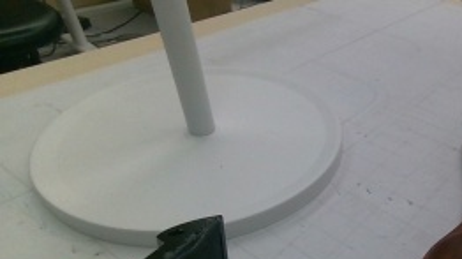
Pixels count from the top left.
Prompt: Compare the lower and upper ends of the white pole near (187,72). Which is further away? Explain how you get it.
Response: Ends: upper (169,0); lower (203,135)
Axis, lower to upper (right, down, forward): (-0.12, -0.85, -0.51)
Result: The lower end

